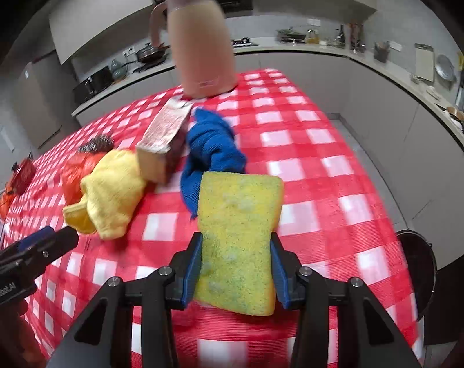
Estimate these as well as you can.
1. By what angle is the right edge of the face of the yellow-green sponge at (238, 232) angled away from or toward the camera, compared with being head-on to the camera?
toward by 10 deg
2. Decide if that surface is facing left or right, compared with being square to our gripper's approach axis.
left
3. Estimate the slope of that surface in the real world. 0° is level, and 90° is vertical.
9 deg
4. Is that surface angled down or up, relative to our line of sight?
up
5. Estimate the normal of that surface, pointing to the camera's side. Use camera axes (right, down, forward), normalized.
[-0.21, -0.50, -0.84]
